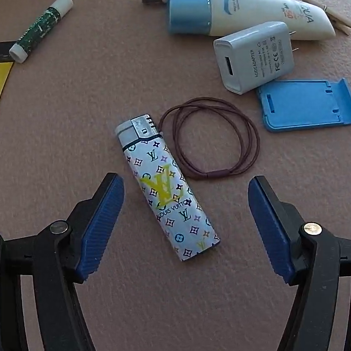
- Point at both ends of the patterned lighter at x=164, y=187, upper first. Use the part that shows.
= x=129, y=120 and x=201, y=252
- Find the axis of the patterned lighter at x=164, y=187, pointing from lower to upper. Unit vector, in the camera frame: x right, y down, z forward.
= x=-0.48, y=-0.86, z=0.19
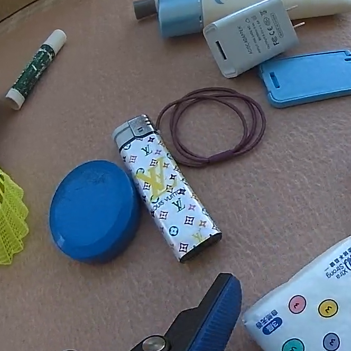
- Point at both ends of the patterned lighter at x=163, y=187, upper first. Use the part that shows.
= x=129, y=120 and x=200, y=252
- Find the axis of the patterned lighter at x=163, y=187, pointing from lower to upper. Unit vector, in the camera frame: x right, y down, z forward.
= x=-0.44, y=-0.73, z=0.53
